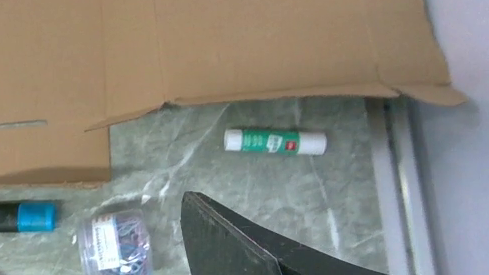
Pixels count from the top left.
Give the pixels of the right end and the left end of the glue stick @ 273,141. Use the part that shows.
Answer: 328,144 and 224,139
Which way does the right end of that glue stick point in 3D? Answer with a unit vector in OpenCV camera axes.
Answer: (0.98, 0.05, 0.16)
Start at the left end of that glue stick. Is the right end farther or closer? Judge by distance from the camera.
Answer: farther
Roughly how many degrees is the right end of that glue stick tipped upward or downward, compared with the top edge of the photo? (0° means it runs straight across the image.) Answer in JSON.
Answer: {"direction": "down", "degrees": 3}
